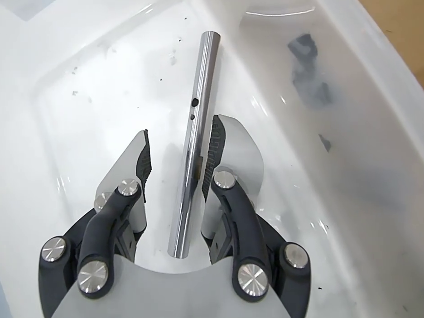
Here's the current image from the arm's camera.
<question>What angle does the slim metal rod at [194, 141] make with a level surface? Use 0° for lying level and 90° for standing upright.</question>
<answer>3 degrees</answer>
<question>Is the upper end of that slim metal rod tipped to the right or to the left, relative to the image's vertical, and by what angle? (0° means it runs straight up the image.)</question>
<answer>right by 9 degrees</answer>
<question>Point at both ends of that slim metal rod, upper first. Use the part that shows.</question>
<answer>[209, 31] and [176, 257]</answer>
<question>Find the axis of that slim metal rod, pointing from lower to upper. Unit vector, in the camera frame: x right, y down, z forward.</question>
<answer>x=0.14, y=-0.99, z=0.02</answer>
